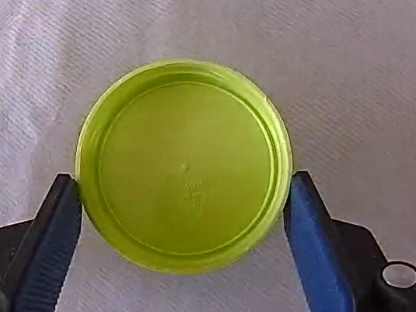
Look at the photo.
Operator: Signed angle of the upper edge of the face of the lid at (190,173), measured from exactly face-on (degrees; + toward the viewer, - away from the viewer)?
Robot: -3
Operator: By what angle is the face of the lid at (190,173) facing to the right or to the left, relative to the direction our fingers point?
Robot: left by 12°
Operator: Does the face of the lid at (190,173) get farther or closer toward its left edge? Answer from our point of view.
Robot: farther
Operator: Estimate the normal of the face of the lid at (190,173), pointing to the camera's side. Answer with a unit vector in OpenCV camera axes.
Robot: x=-0.13, y=-0.09, z=-0.99
